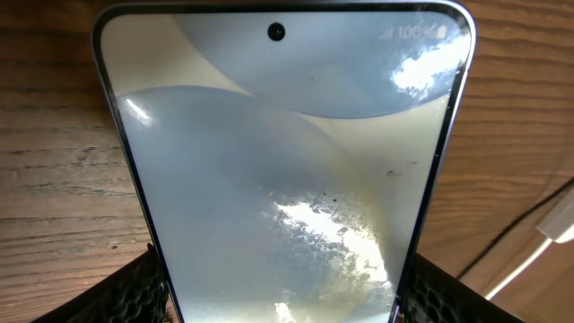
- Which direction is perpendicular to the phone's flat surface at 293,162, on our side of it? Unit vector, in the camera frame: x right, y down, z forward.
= [-0.02, 0.46, -0.89]
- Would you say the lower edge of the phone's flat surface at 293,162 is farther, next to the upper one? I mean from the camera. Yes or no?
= Yes.
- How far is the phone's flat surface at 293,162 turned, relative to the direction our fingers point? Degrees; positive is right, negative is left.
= -1
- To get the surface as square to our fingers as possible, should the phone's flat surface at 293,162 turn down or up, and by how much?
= Turn it 1 deg up.
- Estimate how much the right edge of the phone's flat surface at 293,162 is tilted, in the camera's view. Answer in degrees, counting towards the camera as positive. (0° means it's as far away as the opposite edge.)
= 0
